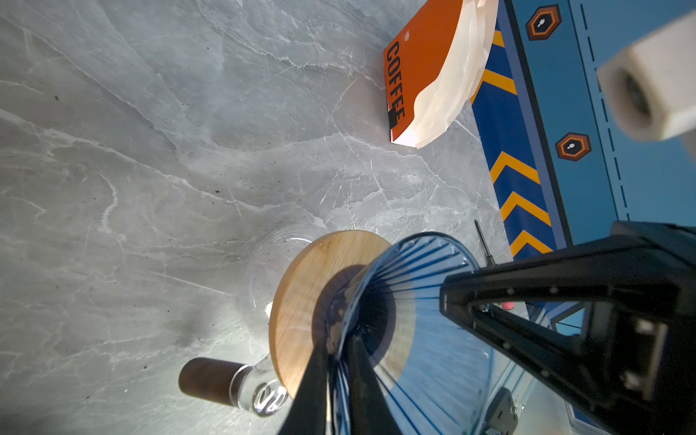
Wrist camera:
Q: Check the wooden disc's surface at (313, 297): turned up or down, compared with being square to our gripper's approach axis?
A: up
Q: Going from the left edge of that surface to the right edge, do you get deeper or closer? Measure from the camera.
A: deeper
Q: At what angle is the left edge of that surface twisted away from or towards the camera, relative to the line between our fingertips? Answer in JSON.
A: {"direction": "towards", "degrees": 29}
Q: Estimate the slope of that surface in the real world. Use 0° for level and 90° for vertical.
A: 2°
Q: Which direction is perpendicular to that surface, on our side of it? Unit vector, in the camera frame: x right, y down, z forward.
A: x=0.52, y=-0.09, z=-0.85
